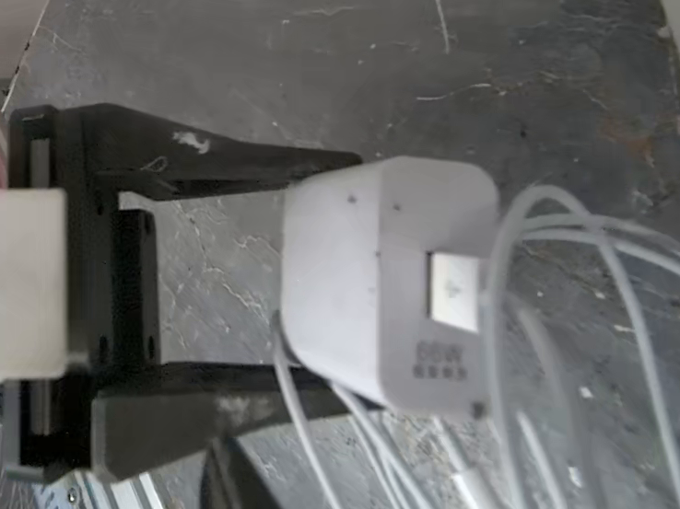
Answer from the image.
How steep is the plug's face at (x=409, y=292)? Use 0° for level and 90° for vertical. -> 62°
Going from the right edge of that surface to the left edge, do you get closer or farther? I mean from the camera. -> Closer
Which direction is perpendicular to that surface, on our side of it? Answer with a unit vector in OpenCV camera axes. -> (0.47, -0.01, -0.88)
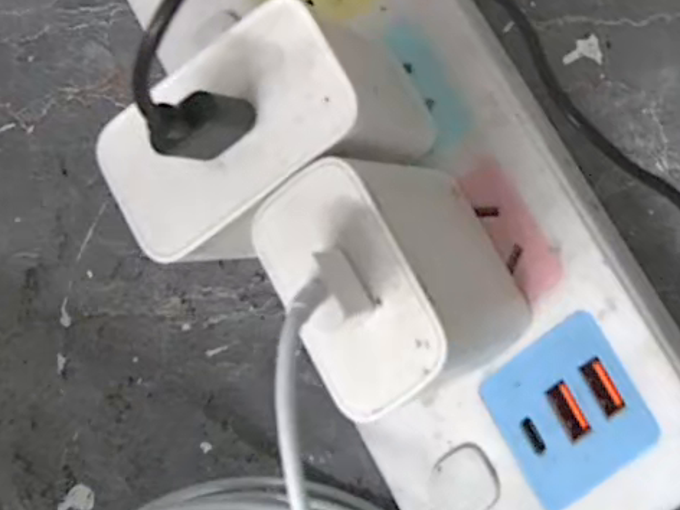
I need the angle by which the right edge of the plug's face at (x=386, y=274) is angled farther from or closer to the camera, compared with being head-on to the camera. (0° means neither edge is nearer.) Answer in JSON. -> {"direction": "closer", "degrees": 23}
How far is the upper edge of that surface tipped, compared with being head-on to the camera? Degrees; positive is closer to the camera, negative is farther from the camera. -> 4
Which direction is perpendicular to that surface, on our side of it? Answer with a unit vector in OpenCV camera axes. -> (-0.44, 0.04, -0.90)
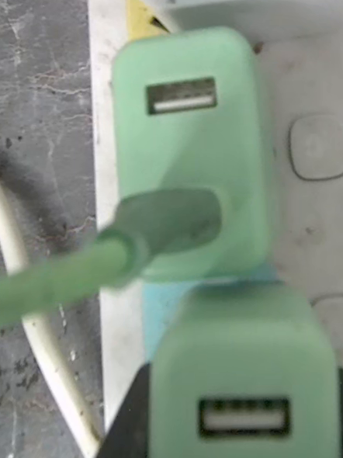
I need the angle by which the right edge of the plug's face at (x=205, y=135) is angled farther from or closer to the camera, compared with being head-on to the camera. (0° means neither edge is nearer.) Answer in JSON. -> {"direction": "closer", "degrees": 8}
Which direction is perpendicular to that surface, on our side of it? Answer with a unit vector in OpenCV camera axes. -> (-0.20, 0.09, -0.97)
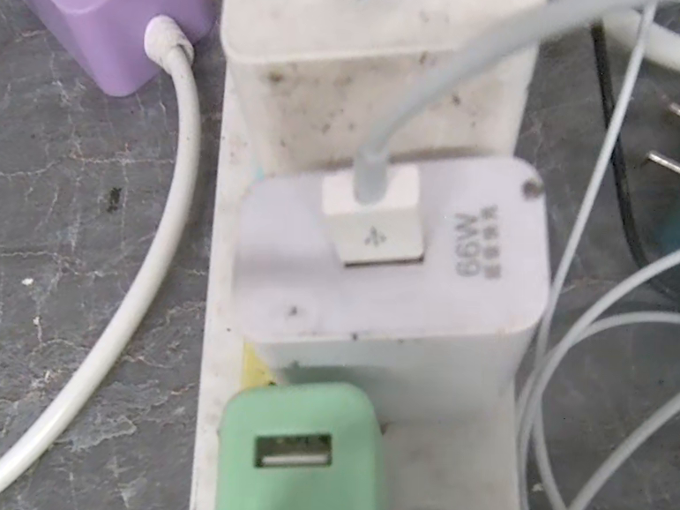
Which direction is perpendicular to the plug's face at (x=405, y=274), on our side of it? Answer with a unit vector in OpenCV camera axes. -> (-0.14, -0.48, -0.87)
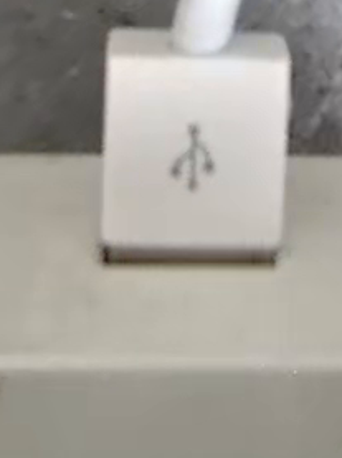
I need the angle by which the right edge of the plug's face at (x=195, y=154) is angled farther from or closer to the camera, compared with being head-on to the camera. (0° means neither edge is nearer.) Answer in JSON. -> {"direction": "farther", "degrees": 3}
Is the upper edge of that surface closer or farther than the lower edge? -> Closer
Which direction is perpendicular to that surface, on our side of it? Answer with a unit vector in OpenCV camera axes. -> (0.02, 0.45, -0.89)
